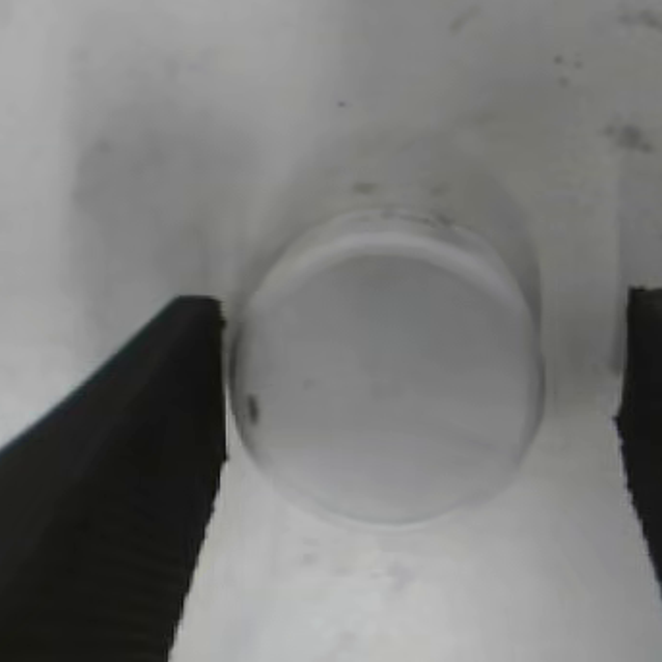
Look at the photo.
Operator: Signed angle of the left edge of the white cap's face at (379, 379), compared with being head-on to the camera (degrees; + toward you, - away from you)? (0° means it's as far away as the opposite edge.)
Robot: -6
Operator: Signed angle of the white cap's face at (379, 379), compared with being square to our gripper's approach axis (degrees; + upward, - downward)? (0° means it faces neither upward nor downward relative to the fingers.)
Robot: 12
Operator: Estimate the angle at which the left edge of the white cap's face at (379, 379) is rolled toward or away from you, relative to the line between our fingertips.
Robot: 4 degrees away
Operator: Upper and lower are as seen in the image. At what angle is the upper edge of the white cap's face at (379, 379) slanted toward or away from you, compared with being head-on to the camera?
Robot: 25 degrees toward
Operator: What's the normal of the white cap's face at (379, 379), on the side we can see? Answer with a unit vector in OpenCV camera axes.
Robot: x=-0.14, y=0.37, z=-0.92
